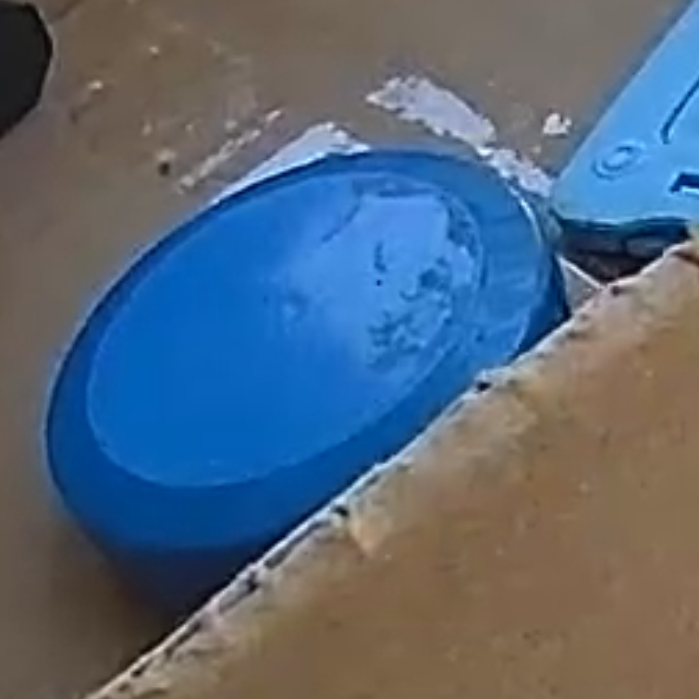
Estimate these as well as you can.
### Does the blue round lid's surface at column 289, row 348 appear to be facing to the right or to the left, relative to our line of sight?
left

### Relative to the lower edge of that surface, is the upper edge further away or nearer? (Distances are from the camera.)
further away

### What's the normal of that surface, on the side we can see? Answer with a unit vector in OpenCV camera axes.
[-0.34, -0.66, -0.67]

